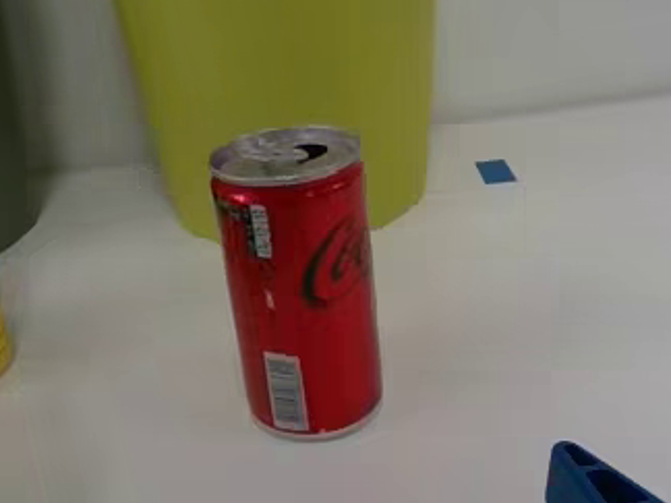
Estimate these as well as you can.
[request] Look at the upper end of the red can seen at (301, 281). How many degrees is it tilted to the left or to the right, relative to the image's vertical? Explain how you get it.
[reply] Ends: upper (281, 129); lower (320, 436)
Result: to the left by 7°
